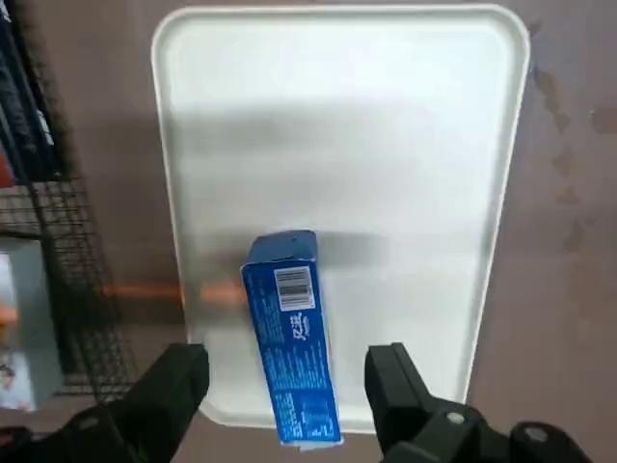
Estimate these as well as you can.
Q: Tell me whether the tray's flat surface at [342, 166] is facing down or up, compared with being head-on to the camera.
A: down
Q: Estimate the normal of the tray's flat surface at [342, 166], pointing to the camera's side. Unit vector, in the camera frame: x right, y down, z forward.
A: x=-0.07, y=0.34, z=-0.94
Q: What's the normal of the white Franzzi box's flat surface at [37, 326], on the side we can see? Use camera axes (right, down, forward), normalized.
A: x=0.99, y=0.11, z=-0.07
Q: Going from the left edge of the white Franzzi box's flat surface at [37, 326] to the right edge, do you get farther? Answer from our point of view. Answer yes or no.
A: yes
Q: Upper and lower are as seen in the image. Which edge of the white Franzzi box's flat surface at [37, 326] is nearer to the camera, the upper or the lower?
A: upper
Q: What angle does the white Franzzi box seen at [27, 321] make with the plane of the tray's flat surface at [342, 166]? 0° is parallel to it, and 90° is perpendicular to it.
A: 4°
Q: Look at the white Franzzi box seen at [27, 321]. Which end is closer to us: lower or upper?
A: upper
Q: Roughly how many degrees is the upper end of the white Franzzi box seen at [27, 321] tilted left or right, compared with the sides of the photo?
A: left by 6°
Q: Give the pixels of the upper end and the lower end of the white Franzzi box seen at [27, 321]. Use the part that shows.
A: [17, 237] and [36, 408]
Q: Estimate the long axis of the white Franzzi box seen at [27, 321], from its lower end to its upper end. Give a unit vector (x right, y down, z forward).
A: x=0.11, y=-0.96, z=-0.27
